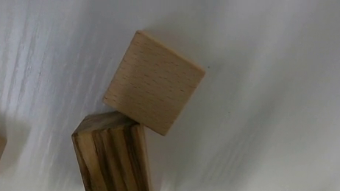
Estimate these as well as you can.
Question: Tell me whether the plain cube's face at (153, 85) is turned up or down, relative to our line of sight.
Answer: Down

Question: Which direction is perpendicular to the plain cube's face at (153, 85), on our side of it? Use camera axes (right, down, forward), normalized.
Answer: x=0.06, y=0.20, z=-0.98

